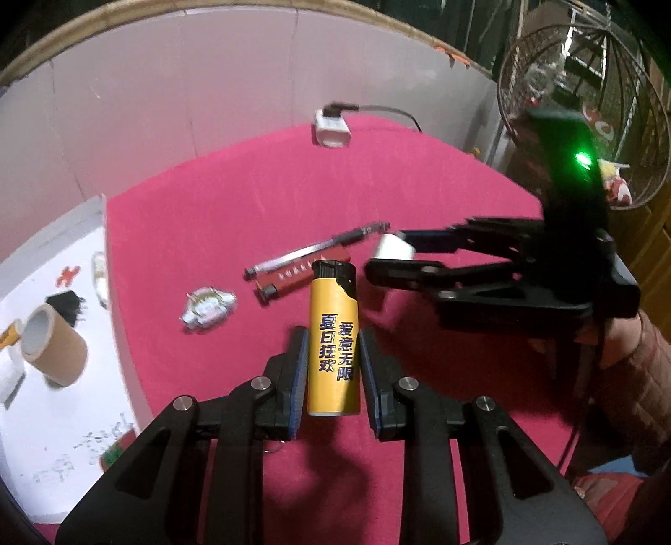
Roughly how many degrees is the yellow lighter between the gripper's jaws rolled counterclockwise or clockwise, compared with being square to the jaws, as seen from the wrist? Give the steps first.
Ends: upper (331, 259); lower (336, 416)
Axis, lower to upper (right, down, forward): (-0.04, -0.89, 0.46)
Fingers: (-0.02, -0.26, 0.97)
Result: 2° counterclockwise.
